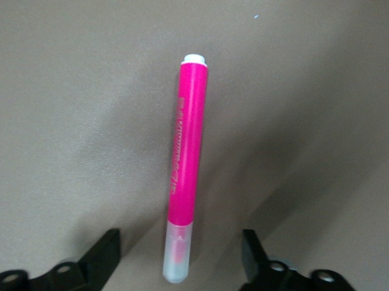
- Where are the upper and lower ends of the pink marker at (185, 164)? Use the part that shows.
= (195, 54) and (173, 282)
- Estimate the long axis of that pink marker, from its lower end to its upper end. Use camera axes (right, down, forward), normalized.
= [0.10, -0.99, -0.10]
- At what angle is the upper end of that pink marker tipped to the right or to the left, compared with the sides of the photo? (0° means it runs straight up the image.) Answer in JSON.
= {"direction": "right", "degrees": 6}
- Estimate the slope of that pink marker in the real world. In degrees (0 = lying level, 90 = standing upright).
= 2 deg
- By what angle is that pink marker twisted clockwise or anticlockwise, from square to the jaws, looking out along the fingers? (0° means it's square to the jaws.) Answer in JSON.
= {"direction": "clockwise", "degrees": 7}
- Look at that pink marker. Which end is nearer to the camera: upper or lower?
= the upper end
